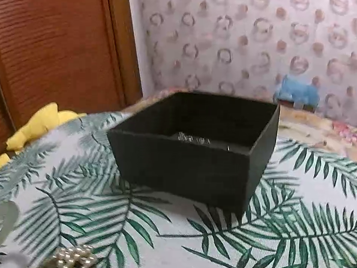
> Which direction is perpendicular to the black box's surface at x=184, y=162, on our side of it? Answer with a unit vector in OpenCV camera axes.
x=-0.49, y=0.43, z=-0.76
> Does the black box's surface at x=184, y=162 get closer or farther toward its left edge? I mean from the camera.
farther
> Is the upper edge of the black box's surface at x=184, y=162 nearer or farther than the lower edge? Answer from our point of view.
nearer
